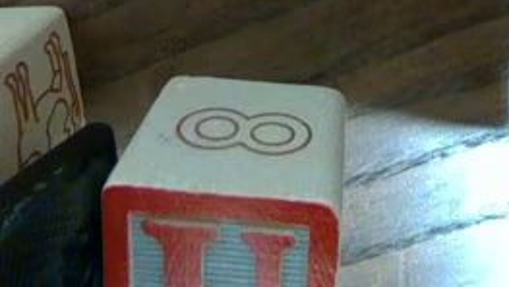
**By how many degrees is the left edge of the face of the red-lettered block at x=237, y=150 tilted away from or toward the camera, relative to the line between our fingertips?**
toward by 2°

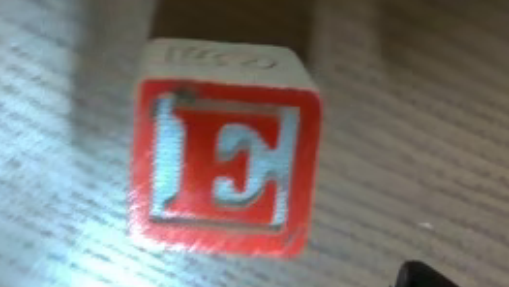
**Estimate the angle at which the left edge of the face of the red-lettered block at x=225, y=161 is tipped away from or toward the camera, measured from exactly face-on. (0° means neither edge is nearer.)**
toward by 4°

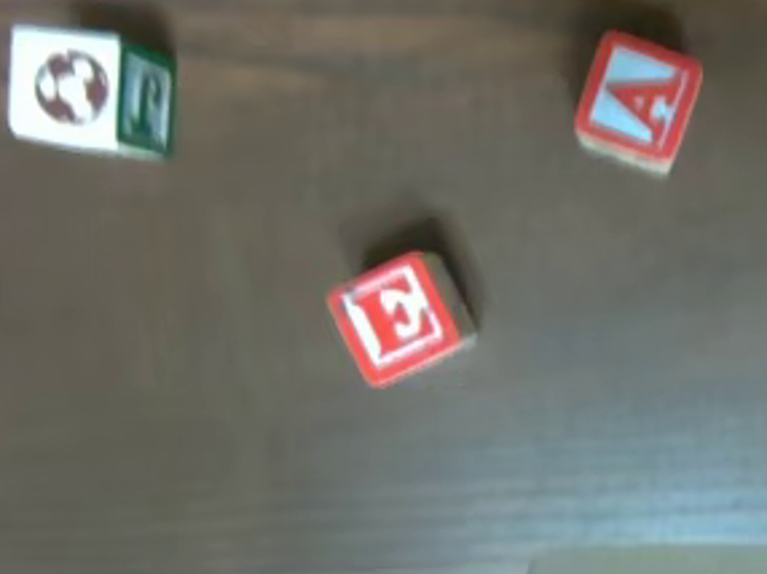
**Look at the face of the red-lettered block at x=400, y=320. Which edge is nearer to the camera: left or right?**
right

